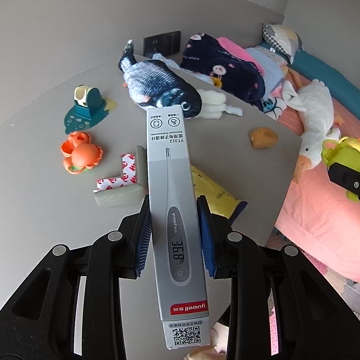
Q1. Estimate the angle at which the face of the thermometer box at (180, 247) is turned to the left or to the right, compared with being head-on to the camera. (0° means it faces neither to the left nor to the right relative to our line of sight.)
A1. 0 deg

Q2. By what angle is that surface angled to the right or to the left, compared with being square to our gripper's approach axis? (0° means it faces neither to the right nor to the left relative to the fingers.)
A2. to the left by 2 deg

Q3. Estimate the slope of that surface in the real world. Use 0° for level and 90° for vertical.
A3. 12 deg

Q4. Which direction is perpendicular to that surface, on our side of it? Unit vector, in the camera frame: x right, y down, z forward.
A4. x=0.01, y=-0.34, z=-0.94

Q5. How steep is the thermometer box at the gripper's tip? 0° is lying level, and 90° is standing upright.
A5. 10 deg

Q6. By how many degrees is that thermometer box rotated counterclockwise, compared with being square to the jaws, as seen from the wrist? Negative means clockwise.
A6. 8

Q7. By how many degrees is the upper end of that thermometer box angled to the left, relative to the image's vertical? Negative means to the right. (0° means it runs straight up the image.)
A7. 6

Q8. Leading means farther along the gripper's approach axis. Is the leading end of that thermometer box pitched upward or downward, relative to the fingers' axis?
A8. upward

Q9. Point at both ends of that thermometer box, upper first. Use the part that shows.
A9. (163, 106) and (189, 347)

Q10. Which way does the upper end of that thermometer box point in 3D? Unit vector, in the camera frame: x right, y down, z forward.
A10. x=-0.11, y=-0.94, z=0.33

